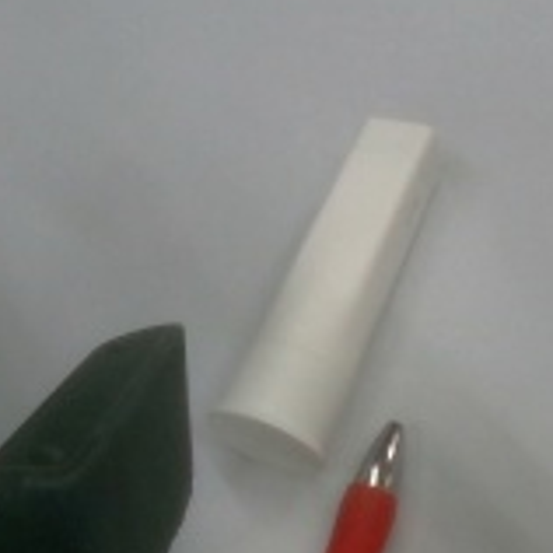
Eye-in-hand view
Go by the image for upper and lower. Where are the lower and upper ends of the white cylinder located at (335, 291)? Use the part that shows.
(259, 461) and (411, 119)
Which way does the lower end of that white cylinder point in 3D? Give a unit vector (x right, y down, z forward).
[-0.39, 0.79, -0.48]
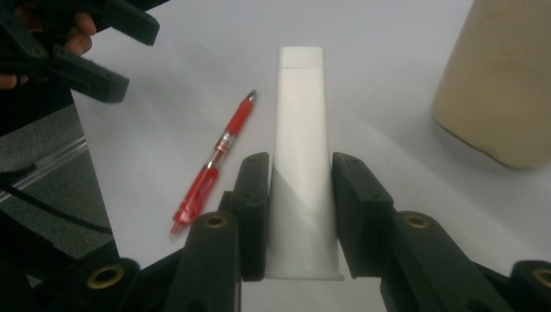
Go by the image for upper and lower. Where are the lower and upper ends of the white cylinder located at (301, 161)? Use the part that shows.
(304, 279) and (298, 46)
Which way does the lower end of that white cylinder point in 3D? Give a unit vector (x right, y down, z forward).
[-0.01, 0.93, -0.38]
